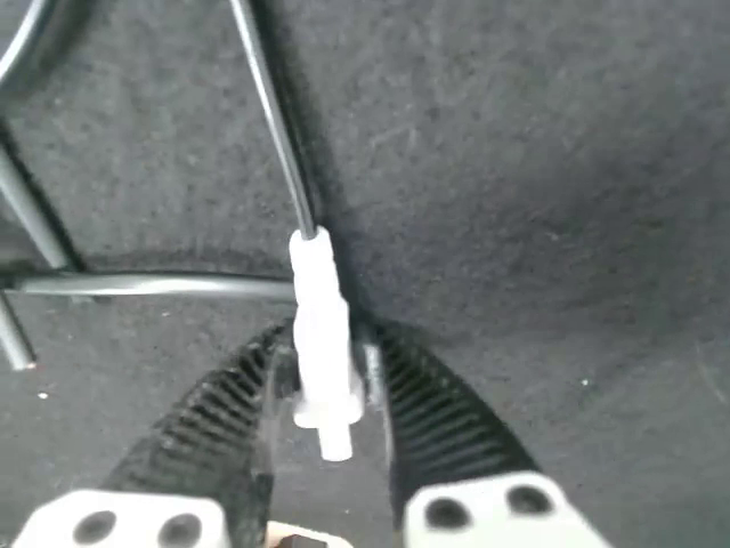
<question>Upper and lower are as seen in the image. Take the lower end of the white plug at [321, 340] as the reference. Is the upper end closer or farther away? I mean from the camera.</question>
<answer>closer</answer>
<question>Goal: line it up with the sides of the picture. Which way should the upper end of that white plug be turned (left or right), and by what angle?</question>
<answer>turn it 4 deg right</answer>
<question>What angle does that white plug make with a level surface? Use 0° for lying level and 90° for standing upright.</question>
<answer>7 deg</answer>
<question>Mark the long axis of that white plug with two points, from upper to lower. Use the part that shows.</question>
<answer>[313, 227] and [330, 462]</answer>
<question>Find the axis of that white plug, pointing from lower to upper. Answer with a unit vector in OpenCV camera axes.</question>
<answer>[-0.02, -0.86, -0.51]</answer>
